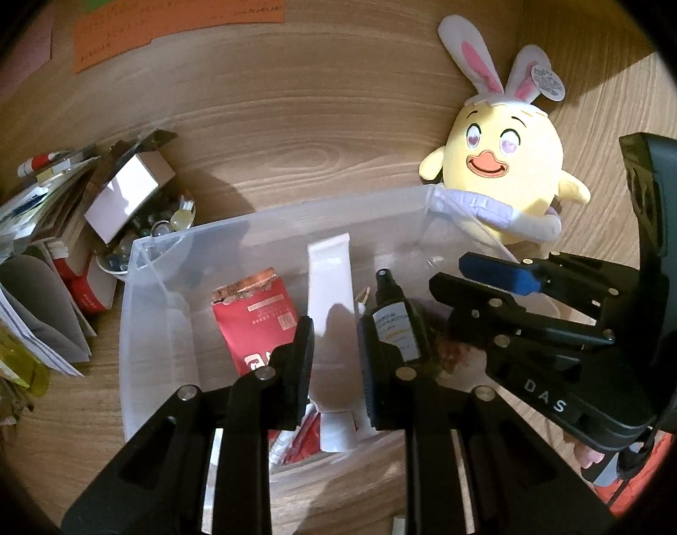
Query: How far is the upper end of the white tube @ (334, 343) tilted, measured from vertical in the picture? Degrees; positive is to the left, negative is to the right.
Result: 3
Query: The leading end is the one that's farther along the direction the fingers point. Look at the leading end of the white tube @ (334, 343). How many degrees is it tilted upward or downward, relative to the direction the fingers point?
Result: Upward by 46 degrees
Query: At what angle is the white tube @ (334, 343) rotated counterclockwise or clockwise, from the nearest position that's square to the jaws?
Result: Counterclockwise by 4 degrees
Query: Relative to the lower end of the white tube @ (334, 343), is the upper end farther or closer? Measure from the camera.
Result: Farther
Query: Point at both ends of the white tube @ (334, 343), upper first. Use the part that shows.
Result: (330, 234) and (340, 451)
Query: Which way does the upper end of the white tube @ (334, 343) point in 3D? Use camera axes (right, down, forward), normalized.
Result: (-0.05, -0.89, 0.45)
